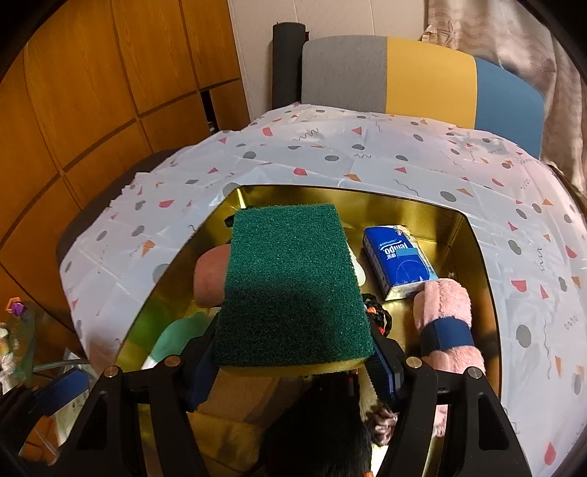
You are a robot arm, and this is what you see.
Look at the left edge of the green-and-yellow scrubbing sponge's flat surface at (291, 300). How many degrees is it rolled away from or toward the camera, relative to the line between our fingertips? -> away from the camera by 3°
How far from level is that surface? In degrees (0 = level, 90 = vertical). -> 5°
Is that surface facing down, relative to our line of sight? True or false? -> false
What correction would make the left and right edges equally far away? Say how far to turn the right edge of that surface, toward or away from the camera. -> turn it away from the camera by 3°
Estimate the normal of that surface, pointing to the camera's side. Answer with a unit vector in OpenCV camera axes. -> [-0.05, -0.68, -0.73]
